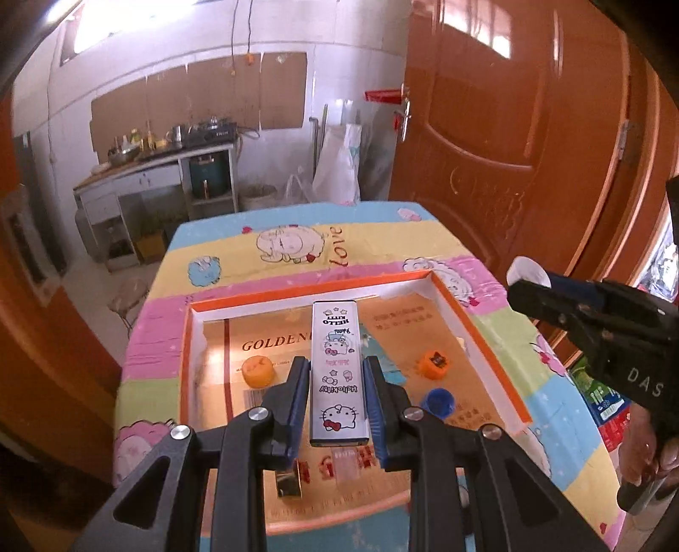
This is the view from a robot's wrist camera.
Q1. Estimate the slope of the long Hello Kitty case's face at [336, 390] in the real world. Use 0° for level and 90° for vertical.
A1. 6 degrees

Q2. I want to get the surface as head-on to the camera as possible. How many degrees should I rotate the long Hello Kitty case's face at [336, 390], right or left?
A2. Turn it 3 degrees left

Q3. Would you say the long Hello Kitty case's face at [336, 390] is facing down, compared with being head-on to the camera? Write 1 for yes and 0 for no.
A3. 0

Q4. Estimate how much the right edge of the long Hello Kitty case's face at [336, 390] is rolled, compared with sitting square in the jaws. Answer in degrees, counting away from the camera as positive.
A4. 2

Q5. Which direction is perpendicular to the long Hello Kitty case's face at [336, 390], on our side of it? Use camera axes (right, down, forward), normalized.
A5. [0.06, -0.71, -0.70]

